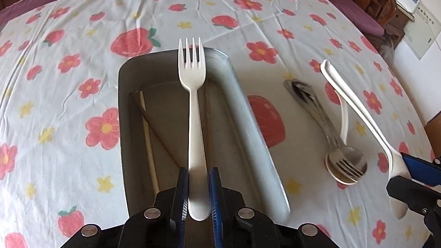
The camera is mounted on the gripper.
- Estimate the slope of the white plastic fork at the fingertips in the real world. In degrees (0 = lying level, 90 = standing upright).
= 6°
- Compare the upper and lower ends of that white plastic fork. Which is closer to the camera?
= the lower end
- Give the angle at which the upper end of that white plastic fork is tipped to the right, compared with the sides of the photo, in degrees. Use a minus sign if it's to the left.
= -3
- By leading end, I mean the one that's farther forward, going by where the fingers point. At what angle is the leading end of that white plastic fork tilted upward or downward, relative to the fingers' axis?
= 38° upward
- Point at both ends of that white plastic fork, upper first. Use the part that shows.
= (190, 37) and (200, 220)
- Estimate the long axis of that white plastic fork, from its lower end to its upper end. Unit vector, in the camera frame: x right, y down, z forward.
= (-0.11, -0.81, 0.58)
